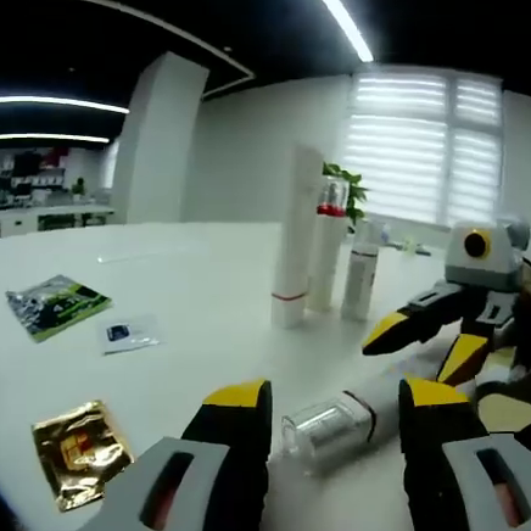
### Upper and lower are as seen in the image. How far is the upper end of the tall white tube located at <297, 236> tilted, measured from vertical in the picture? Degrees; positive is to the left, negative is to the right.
-8

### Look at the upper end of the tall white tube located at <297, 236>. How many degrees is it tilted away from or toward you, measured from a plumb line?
Away from me by 2 degrees.

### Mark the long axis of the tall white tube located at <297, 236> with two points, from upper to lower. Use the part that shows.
<310, 146> and <286, 327>

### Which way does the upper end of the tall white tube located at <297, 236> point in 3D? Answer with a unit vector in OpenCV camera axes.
(0.10, -0.97, -0.20)

